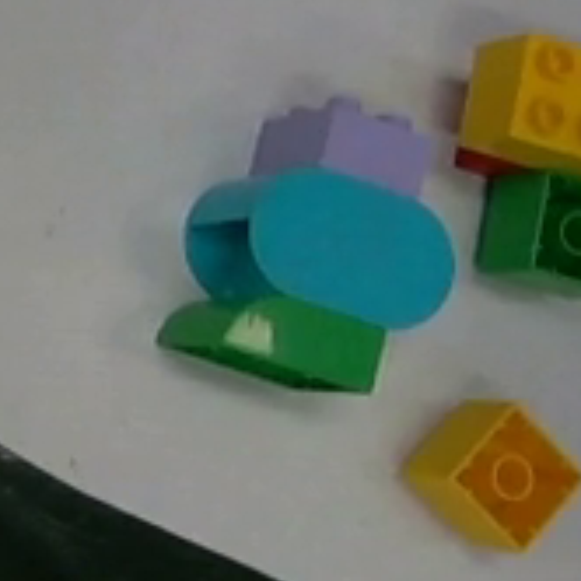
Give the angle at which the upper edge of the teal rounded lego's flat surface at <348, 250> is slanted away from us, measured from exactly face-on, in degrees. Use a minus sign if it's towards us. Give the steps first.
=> Normal (right, down, forward): x=0.59, y=-0.04, z=-0.80
Result: 5
